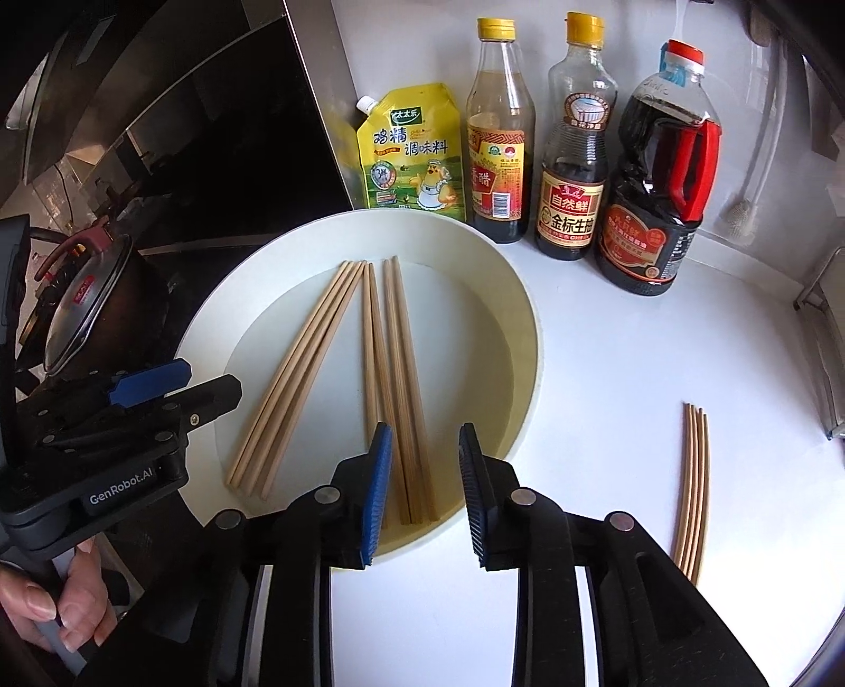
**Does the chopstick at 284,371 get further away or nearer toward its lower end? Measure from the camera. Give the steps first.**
Ends: lower 230,485; upper 349,261
Axis, upper to lower (right, down, forward): [-0.32, 0.81, -0.49]
Result: nearer

